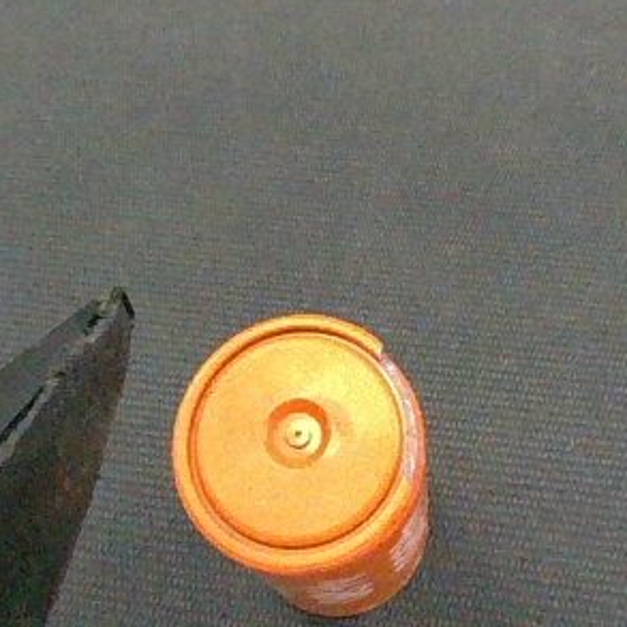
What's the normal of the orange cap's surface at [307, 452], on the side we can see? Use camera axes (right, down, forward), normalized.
[-0.12, -0.38, -0.92]
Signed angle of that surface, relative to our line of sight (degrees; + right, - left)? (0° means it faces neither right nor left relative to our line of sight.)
-7
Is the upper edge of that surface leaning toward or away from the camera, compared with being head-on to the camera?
Away
